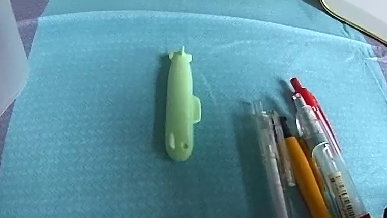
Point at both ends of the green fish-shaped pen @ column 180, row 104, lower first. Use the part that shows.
column 181, row 161 and column 181, row 47
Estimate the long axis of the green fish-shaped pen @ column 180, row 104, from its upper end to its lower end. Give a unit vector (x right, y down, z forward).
[0.02, 0.81, -0.58]
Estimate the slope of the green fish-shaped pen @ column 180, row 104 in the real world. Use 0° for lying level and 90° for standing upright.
1 deg
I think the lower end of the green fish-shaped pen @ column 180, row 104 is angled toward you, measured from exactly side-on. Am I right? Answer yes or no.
yes
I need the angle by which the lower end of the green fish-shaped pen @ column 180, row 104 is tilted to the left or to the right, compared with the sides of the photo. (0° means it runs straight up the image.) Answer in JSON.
{"direction": "none", "degrees": 0}
